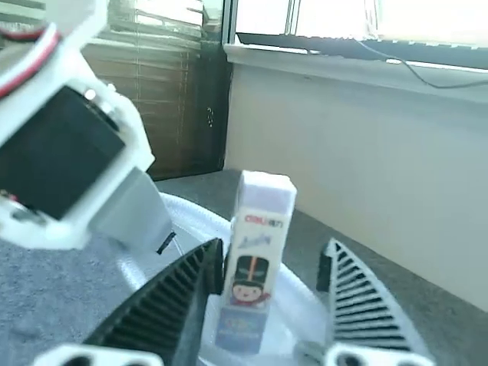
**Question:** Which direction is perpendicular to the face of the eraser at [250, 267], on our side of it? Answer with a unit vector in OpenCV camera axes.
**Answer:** x=-0.03, y=0.27, z=-0.96

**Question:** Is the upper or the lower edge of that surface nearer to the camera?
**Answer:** upper

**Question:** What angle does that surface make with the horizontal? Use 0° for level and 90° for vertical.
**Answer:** 84 deg

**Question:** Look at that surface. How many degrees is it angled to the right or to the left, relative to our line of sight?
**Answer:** 1 deg left

